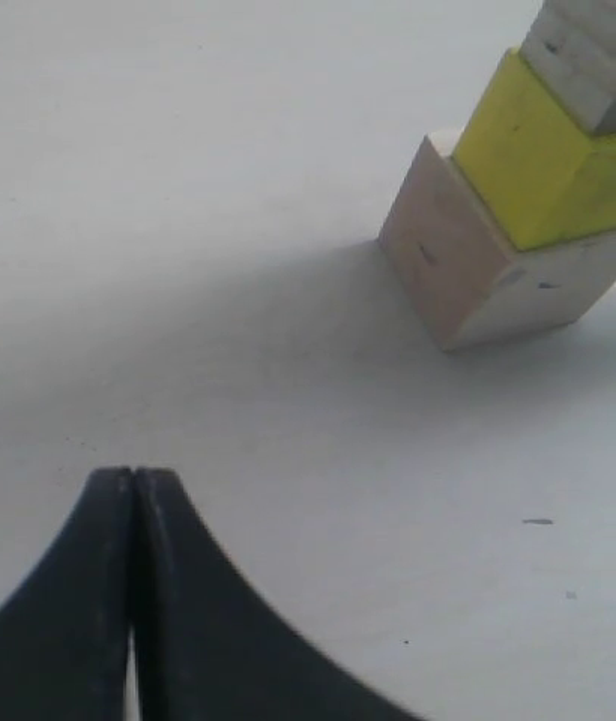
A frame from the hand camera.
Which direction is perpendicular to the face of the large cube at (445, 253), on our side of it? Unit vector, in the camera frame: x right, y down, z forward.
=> x=-0.90, y=0.23, z=-0.37
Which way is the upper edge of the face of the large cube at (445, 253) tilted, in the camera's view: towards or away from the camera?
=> Towards
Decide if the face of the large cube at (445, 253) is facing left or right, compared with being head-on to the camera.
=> Left
